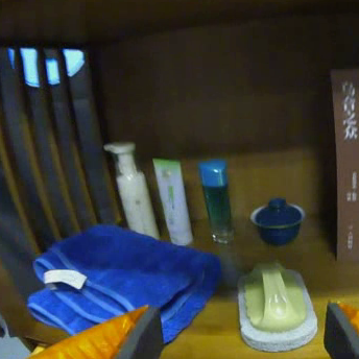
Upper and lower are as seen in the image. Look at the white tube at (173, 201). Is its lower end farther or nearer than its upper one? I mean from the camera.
Farther
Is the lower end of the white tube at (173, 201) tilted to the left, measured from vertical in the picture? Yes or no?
No
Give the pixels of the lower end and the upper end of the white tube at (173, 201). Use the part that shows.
(182, 246) and (165, 157)
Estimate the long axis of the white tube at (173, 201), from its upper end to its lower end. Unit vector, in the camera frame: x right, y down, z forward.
(0.14, 0.97, 0.22)
